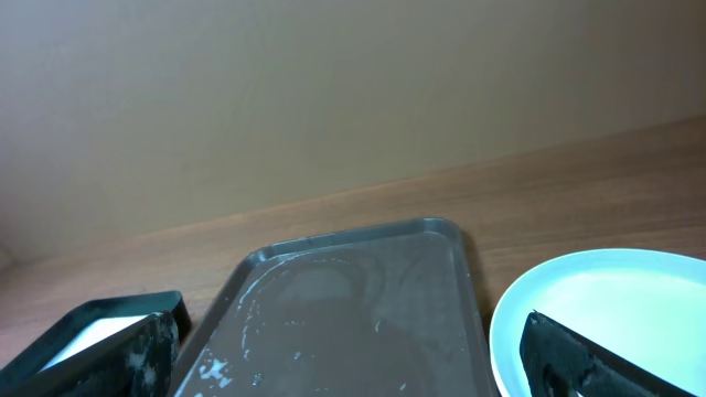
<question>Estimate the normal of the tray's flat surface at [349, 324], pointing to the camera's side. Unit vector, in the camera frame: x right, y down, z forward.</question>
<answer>x=-0.28, y=-0.86, z=-0.42</answer>
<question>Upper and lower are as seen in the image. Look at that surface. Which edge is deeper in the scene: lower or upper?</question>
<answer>The upper edge.</answer>
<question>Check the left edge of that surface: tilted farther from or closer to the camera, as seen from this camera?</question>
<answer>Farther from the camera.</answer>
